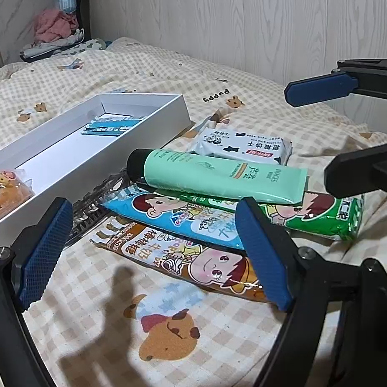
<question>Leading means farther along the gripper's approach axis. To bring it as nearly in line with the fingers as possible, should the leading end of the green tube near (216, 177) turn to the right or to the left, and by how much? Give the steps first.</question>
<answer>Ends: left (127, 164); right (305, 186)
Axis, right to left (right, down, forward): (-0.91, -0.16, 0.38)
Fingers: (-0.16, -0.48, 0.87)
Result: turn it right by 57 degrees</answer>
